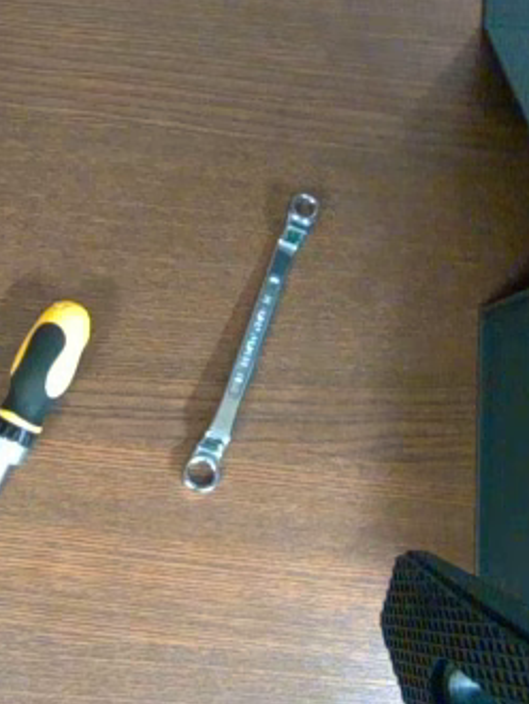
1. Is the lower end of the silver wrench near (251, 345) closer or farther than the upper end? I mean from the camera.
Closer.
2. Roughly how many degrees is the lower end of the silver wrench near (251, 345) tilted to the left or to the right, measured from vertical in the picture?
Left by 20 deg.
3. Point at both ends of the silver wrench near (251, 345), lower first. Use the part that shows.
(196, 491) and (307, 193)
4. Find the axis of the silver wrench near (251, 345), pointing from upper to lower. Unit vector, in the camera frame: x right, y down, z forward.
x=-0.32, y=0.91, z=-0.26
